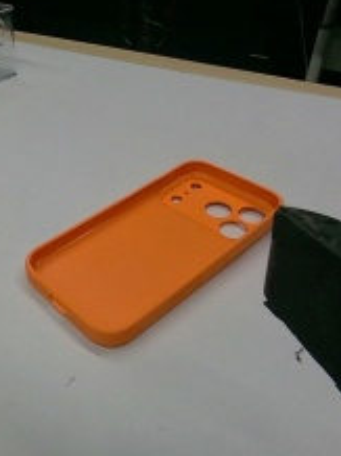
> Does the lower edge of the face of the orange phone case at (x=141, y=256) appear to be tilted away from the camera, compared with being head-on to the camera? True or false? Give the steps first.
Normal (right, down, forward): (0.09, -0.77, -0.63)
Result: False
